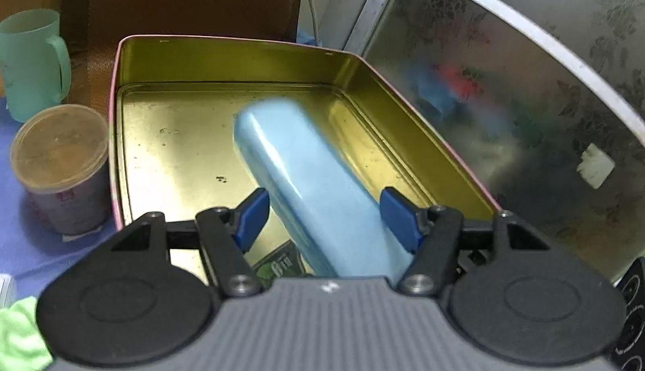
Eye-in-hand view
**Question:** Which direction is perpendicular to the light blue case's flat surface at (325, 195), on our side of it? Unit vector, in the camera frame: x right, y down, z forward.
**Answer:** x=0.31, y=-0.39, z=-0.87

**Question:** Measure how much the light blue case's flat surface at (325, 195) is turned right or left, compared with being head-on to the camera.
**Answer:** 20° right

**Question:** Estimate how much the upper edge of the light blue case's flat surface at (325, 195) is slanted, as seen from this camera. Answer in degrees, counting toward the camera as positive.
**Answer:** -22

